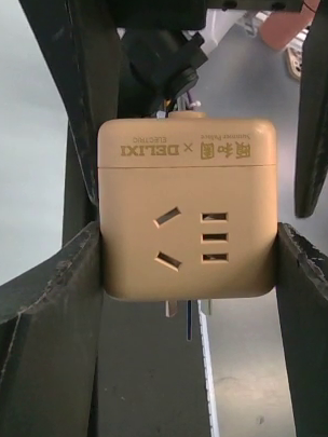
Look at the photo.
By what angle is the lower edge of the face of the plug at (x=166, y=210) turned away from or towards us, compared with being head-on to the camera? 7 deg away from us
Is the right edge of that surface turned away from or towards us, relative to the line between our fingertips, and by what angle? 0 deg
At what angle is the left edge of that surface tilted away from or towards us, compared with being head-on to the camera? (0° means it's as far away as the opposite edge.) 4 deg away from us
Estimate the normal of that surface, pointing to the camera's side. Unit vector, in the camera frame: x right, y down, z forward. (-0.08, 0.14, -0.99)
